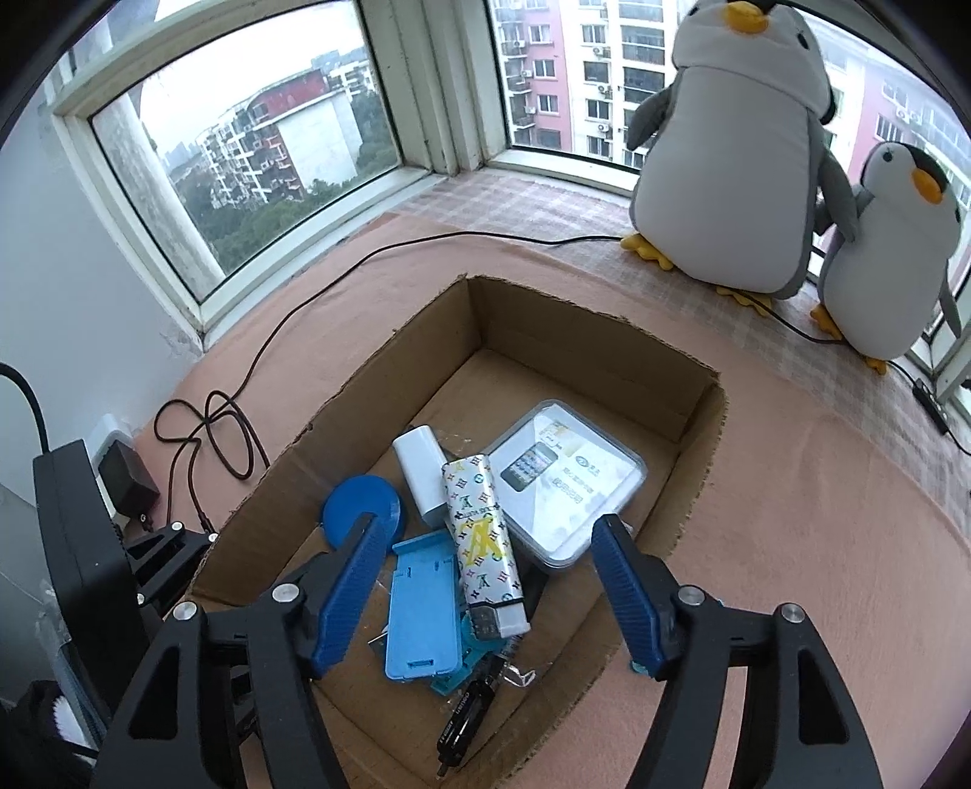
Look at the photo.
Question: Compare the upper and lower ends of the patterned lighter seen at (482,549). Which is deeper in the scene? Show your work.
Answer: Ends: upper (462,458); lower (504,638)
Axis, lower to upper (right, down, forward): [-0.22, -0.80, 0.56]
Result: upper

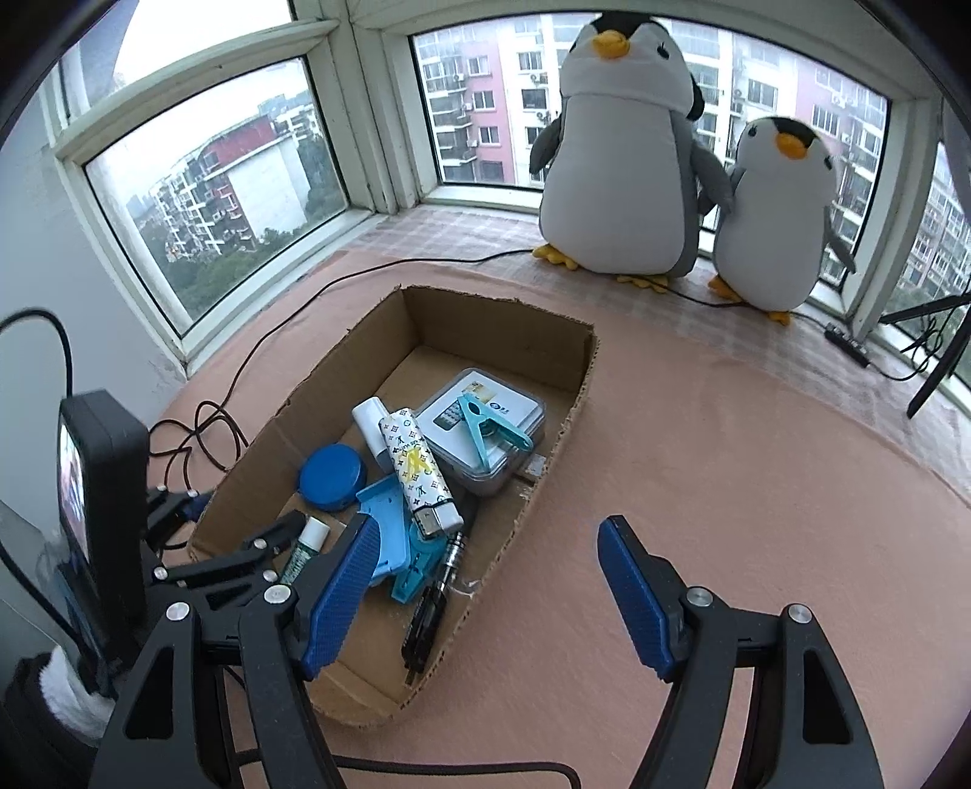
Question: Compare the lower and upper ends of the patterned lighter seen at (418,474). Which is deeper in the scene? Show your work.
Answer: Ends: upper (393,412); lower (445,535)
Axis, lower to upper (right, down, forward): [-0.43, -0.70, 0.57]
Result: upper

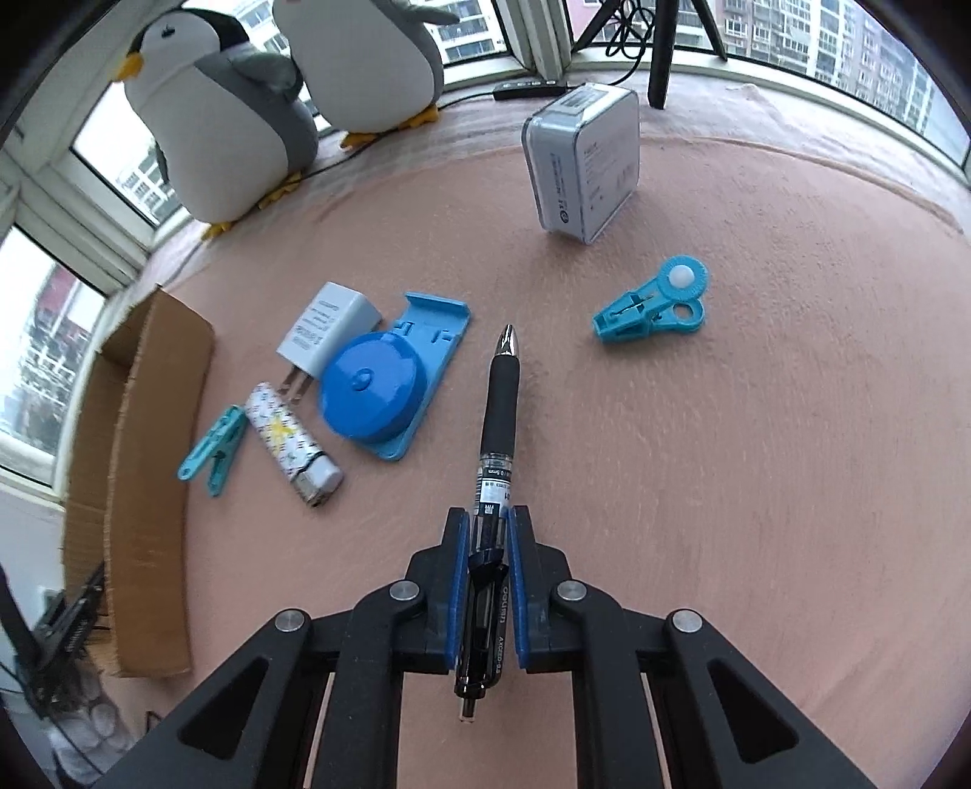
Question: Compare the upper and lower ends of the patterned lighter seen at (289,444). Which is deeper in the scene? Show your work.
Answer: Ends: upper (253,388); lower (329,497)
Axis, lower to upper (right, down, forward): [-0.73, -0.54, 0.42]
Result: upper

